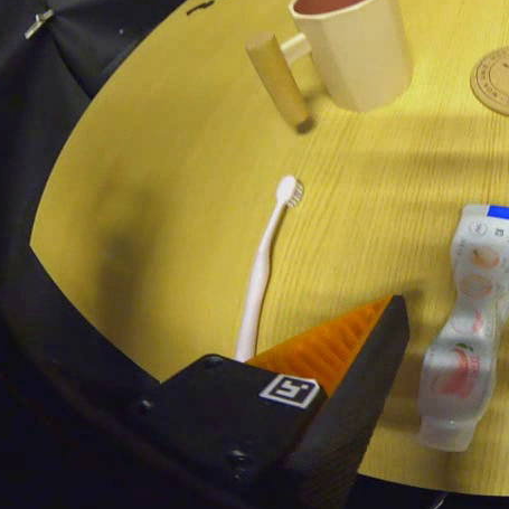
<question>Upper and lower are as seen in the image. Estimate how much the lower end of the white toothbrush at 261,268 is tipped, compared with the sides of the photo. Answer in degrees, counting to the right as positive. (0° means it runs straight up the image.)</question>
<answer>-14</answer>
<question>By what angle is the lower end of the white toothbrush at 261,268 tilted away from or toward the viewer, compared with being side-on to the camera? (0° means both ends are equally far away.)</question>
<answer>toward by 3°</answer>
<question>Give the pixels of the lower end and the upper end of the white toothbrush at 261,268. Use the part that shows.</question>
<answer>244,362 and 291,175</answer>
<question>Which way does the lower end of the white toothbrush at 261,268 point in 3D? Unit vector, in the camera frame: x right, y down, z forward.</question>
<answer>(-0.30, 0.95, -0.08)</answer>
